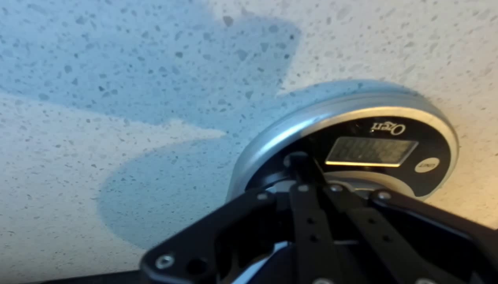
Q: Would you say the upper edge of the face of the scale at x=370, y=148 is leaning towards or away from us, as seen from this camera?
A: towards
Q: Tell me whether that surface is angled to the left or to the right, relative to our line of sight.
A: right
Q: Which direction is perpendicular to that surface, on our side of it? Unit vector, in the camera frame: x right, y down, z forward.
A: [0.11, 0.70, -0.70]
